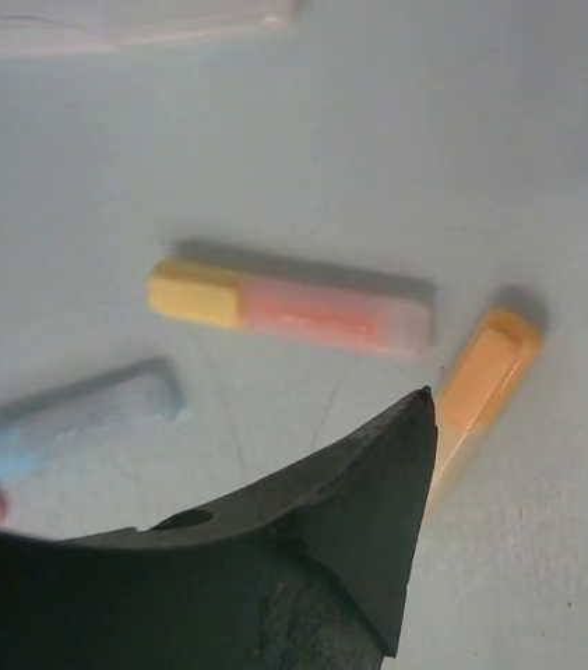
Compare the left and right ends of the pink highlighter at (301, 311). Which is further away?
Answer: Left.
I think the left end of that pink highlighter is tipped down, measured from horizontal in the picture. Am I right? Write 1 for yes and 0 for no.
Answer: 0
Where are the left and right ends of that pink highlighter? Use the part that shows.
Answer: (148, 283) and (431, 334)
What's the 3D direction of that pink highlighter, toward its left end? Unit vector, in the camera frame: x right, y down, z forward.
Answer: x=-0.84, y=-0.17, z=0.52
